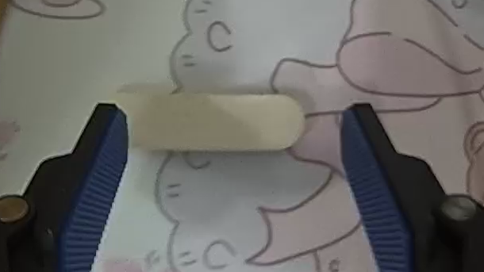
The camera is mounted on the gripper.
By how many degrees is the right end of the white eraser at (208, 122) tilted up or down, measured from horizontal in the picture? down by 2 degrees
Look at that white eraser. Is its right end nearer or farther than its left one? nearer
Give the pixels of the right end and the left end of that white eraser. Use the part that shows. (304, 124) and (113, 117)
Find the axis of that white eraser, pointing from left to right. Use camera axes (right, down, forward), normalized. x=1.00, y=0.03, z=-0.07
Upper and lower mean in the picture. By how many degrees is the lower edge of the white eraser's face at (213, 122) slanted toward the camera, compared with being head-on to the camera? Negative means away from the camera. 0
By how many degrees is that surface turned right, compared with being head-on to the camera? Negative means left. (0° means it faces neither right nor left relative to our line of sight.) -8
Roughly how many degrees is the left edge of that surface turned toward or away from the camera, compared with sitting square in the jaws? away by 6 degrees
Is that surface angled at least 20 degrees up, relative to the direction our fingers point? yes
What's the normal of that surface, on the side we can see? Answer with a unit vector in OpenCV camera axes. x=-0.07, y=0.03, z=-1.00
